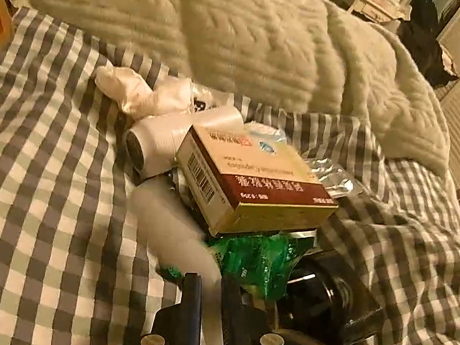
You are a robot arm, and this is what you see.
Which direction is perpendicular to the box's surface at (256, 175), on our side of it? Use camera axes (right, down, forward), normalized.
x=0.47, y=-0.71, z=-0.52
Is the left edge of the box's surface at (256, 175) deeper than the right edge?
Nope.
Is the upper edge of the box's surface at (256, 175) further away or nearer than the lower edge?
Further away.
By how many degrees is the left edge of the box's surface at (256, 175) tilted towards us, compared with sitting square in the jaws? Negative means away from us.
25
